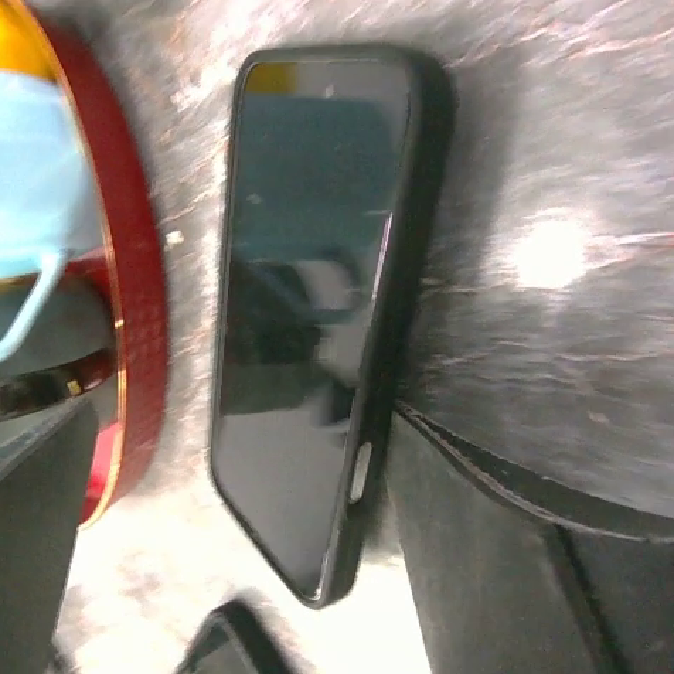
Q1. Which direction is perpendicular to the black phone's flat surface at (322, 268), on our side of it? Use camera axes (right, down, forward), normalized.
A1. (-0.69, 0.15, -0.71)

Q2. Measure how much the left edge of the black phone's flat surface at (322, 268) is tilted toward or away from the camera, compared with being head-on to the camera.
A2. away by 45 deg

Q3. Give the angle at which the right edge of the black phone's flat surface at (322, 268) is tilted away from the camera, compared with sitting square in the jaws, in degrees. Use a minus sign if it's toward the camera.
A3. -53

